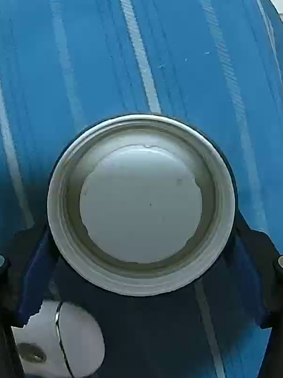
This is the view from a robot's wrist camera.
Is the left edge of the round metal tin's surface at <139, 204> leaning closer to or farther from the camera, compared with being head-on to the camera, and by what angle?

0 deg

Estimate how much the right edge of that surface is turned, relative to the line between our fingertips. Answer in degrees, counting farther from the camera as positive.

0

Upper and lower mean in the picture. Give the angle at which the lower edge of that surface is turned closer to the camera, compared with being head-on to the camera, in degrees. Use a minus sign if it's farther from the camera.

-8

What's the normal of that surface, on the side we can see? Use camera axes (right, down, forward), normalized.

x=0.01, y=0.08, z=-1.00

